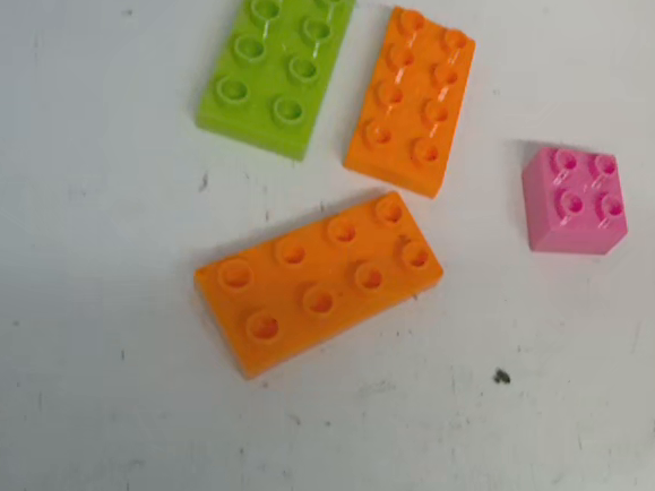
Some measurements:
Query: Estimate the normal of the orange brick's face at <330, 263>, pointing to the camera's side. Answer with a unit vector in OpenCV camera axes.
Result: (0.12, -0.40, -0.91)
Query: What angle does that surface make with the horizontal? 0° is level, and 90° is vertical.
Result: 2°
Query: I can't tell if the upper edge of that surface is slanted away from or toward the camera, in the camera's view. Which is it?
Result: away from the camera
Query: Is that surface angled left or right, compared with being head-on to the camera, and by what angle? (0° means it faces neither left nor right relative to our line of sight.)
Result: right by 7°
